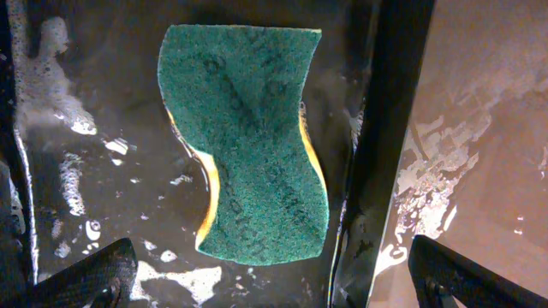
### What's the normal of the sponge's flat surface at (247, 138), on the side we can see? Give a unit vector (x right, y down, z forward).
(0.08, 0.23, -0.97)

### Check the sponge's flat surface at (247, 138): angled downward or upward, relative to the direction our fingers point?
up

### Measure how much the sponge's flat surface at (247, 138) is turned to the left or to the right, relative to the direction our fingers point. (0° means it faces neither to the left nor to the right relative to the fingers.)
right by 5°

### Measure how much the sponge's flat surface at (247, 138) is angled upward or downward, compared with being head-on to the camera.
down by 10°

